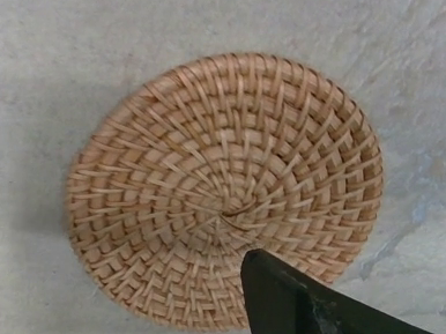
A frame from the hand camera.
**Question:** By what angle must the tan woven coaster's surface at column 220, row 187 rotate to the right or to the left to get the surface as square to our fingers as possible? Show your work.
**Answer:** Normal (right, down, forward): x=0.18, y=0.38, z=-0.91
Fingers: x=-0.13, y=-0.73, z=0.67
Result: 0°.

